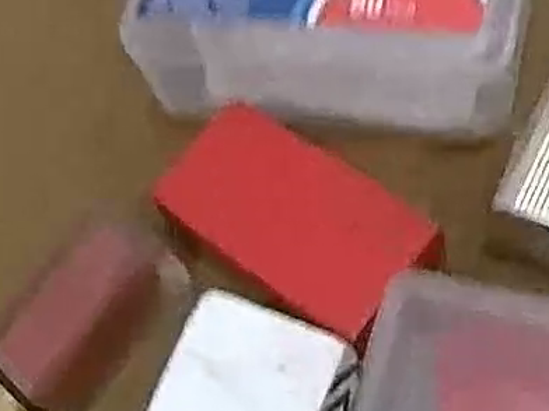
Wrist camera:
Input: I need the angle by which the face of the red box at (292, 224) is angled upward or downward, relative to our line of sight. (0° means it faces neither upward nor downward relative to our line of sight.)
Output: 30° up
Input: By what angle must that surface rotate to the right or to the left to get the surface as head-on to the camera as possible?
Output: turn it 18° right
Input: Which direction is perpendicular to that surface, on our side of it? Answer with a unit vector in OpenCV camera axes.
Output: [-0.29, -0.50, -0.82]
